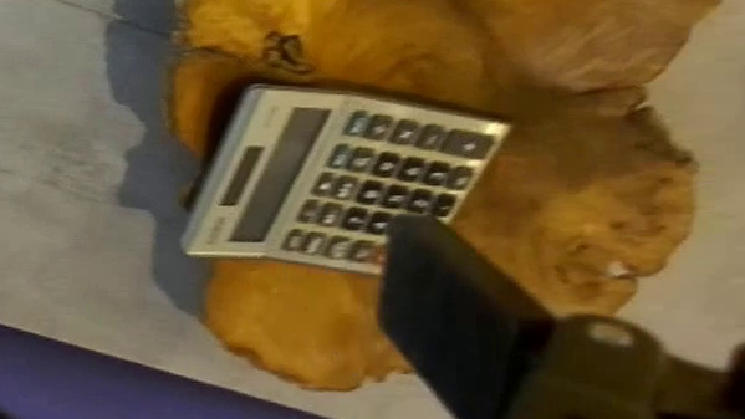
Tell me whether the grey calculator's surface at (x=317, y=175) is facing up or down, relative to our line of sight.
down
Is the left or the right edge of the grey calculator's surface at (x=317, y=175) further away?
the right edge
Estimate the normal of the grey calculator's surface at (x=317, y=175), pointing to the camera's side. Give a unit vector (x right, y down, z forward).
[0.45, 0.58, -0.67]
